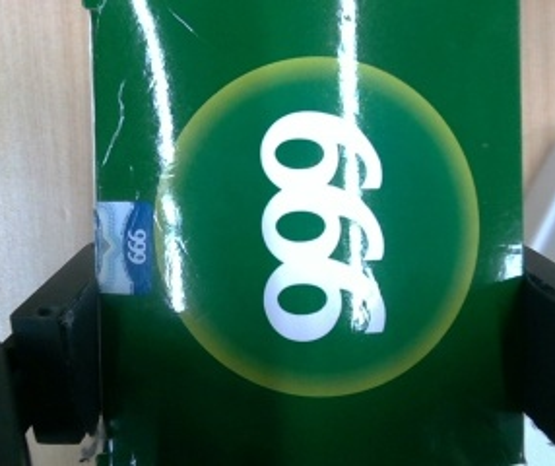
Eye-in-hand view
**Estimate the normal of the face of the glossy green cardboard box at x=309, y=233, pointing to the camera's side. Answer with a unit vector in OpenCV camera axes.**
(0.05, 0.04, -1.00)

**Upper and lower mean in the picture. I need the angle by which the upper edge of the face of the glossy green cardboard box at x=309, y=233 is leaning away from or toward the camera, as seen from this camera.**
Toward the camera by 2°.

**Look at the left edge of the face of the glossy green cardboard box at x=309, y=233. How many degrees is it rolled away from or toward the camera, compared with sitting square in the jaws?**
Toward the camera by 1°.

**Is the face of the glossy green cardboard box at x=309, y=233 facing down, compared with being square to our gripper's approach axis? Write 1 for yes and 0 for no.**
0

